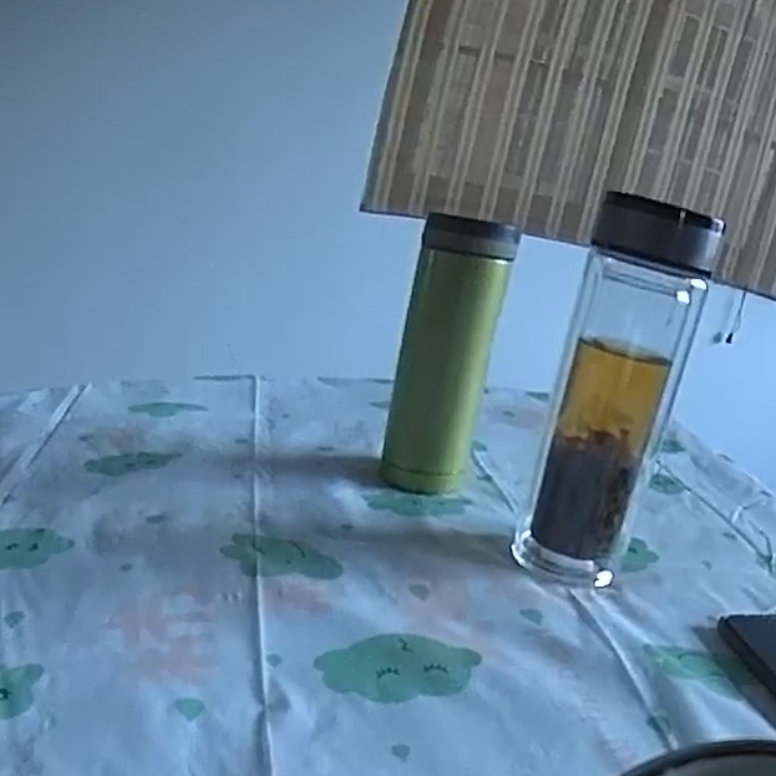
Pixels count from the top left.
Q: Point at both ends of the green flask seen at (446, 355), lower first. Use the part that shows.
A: (419, 493) and (477, 219)
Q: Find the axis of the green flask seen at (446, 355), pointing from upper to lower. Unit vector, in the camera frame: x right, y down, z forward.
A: (-0.14, 0.96, 0.25)
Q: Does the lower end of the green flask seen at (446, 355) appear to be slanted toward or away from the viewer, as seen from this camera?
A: Away
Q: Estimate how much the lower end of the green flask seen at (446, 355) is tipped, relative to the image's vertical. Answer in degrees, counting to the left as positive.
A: 12
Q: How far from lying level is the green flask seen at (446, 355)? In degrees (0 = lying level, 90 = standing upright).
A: 89 degrees
